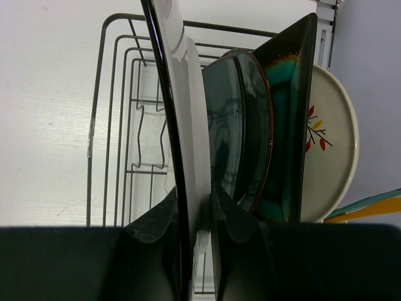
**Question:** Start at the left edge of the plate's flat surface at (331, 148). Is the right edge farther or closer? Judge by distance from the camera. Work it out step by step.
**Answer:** Normal (right, down, forward): (-0.91, -0.04, -0.41)
Result: Closer

